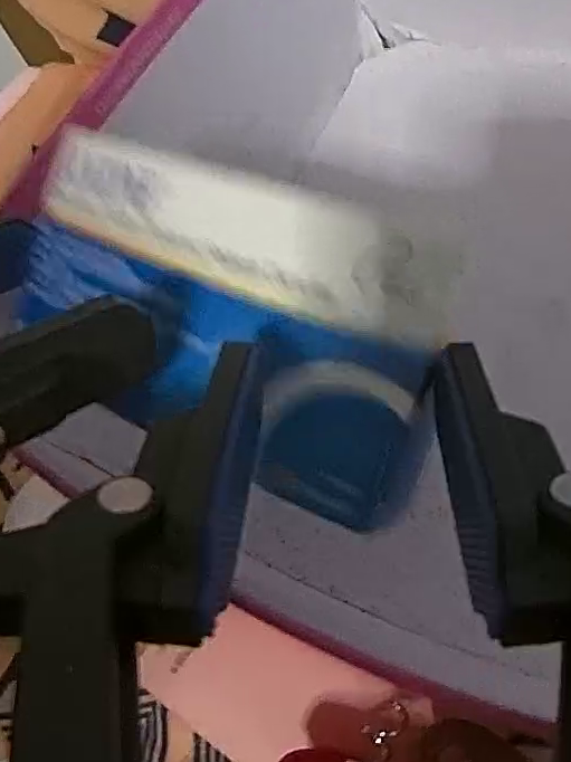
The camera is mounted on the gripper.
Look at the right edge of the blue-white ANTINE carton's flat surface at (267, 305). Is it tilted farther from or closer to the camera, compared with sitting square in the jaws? closer
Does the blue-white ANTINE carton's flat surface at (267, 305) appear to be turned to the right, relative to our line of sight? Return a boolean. false
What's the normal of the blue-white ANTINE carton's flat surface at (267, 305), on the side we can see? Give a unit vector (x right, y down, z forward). x=-0.57, y=0.15, z=-0.81
